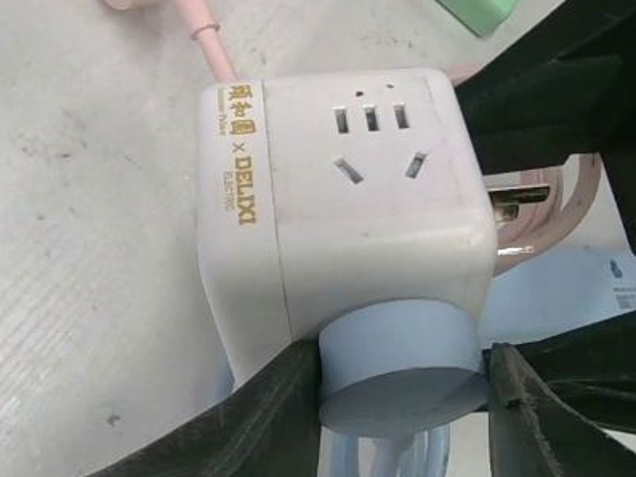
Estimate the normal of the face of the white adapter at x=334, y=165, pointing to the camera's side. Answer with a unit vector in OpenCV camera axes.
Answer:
[-0.05, -0.56, -0.83]
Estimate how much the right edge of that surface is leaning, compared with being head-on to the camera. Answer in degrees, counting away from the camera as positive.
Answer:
-2
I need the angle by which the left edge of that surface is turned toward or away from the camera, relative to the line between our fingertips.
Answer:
toward by 5 degrees
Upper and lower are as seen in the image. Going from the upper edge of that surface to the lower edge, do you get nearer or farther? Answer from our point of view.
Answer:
nearer
